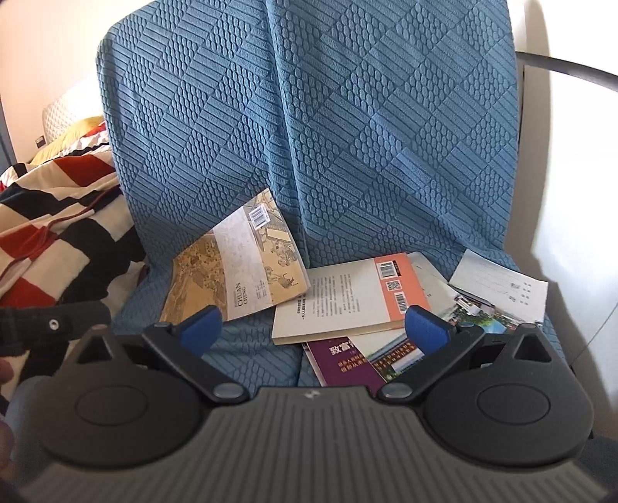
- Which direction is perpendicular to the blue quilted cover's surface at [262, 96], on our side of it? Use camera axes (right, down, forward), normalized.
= [-0.19, 0.52, -0.83]
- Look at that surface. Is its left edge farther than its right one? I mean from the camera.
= Yes
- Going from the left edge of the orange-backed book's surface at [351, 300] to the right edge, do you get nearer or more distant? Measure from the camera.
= Nearer
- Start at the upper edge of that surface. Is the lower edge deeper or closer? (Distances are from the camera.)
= Closer
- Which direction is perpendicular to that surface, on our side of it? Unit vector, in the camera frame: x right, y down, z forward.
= [-0.20, -0.82, -0.54]
